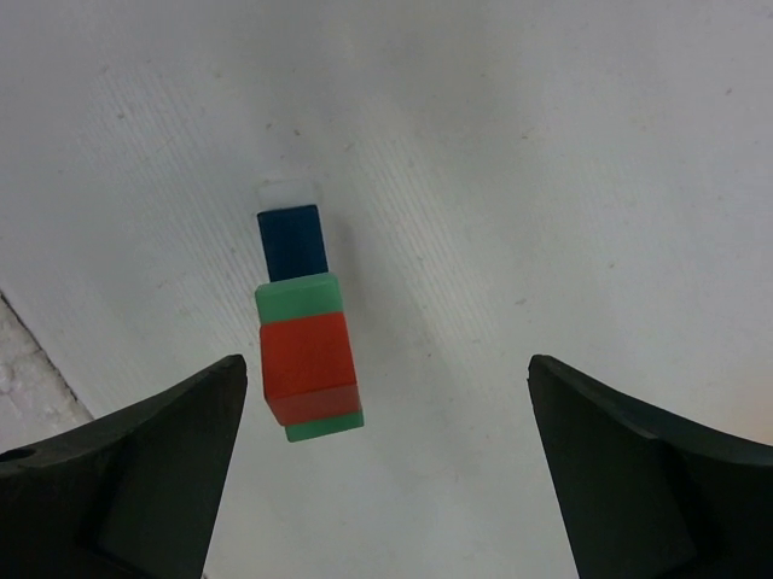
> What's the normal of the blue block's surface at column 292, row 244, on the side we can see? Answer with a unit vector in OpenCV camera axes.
x=0.10, y=0.18, z=-0.98
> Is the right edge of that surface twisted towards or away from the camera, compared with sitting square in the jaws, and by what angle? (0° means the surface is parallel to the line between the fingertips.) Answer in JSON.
{"direction": "away", "degrees": 7}
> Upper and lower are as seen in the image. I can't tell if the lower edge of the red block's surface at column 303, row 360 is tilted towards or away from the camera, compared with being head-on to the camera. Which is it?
Towards
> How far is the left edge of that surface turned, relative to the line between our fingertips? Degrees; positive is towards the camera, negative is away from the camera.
5
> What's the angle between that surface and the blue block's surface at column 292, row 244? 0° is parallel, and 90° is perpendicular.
29 deg
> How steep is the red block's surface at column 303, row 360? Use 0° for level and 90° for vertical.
29 deg
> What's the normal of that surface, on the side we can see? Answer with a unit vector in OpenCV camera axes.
x=0.06, y=-0.31, z=-0.95
